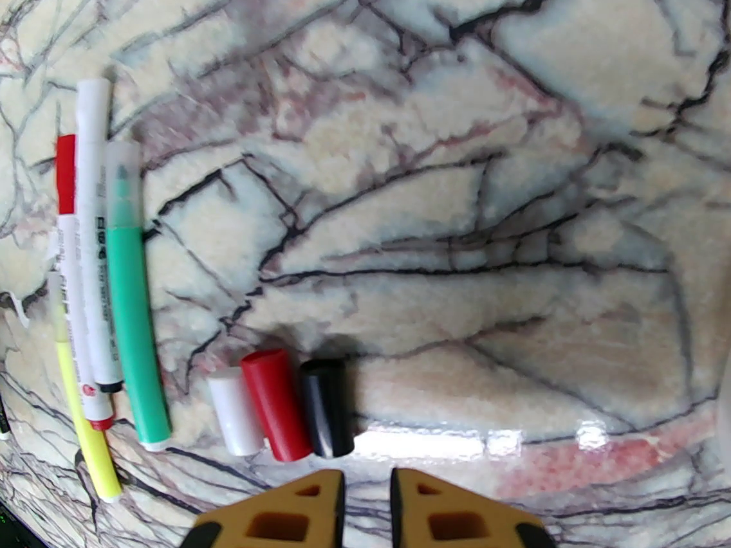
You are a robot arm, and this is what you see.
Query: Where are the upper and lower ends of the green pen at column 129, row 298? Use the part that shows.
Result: column 124, row 141 and column 157, row 451
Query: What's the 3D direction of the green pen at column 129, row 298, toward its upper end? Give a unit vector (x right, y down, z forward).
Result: (-0.06, -0.99, -0.09)
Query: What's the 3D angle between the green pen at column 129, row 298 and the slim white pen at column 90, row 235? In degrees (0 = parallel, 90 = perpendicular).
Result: 0°
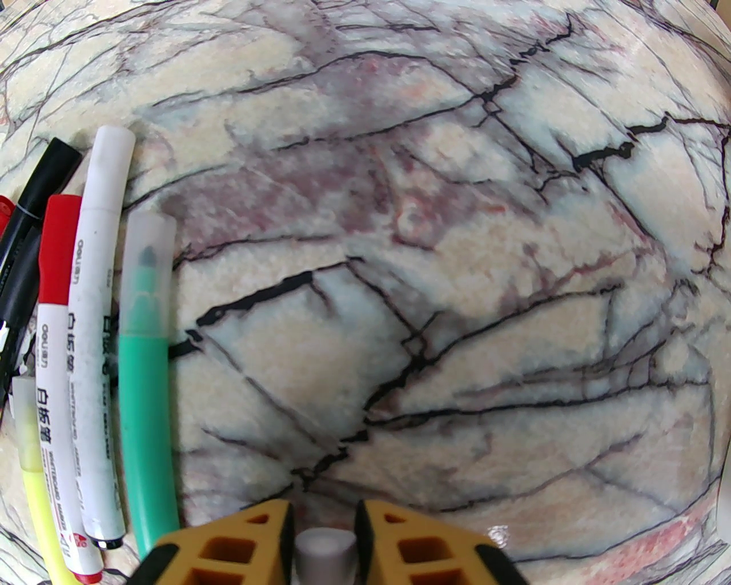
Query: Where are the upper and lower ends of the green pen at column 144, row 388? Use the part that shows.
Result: column 156, row 212 and column 160, row 558
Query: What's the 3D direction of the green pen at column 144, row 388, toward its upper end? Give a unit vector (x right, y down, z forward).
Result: (-0.02, -0.98, 0.19)
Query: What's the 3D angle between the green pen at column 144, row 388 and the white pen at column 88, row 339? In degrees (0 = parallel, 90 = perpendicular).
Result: 2°
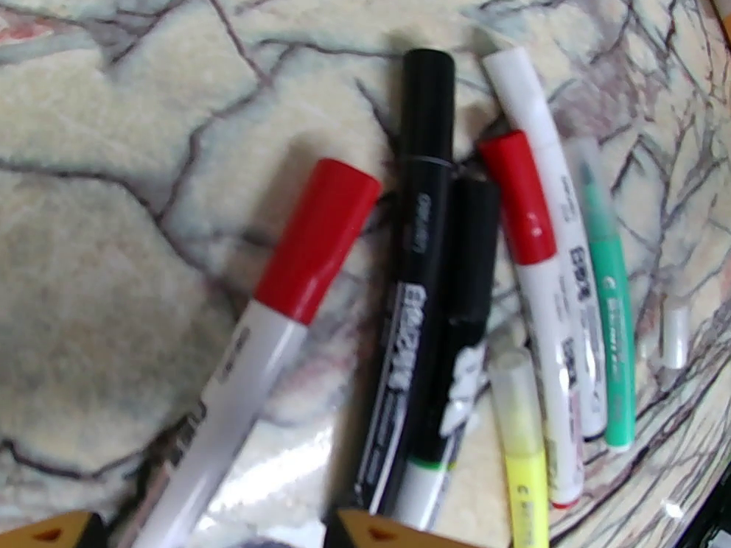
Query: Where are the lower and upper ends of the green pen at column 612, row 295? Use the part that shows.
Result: column 618, row 450 and column 579, row 142
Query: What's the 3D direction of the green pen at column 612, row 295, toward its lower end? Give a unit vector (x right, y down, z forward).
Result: (0.33, 0.92, 0.23)
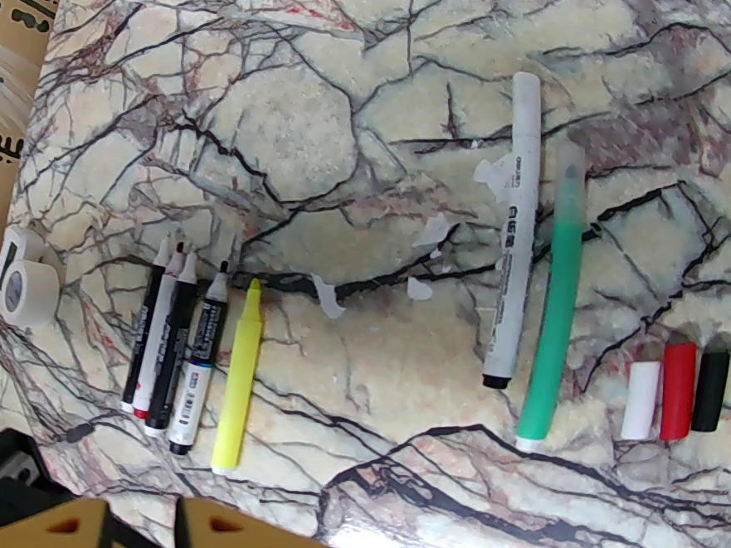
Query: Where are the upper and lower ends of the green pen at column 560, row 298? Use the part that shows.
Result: column 572, row 142 and column 525, row 451
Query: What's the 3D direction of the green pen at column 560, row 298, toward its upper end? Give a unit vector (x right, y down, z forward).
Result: (0.18, -0.98, 0.08)
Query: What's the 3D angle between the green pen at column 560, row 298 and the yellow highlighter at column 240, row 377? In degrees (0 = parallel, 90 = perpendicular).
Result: 4°
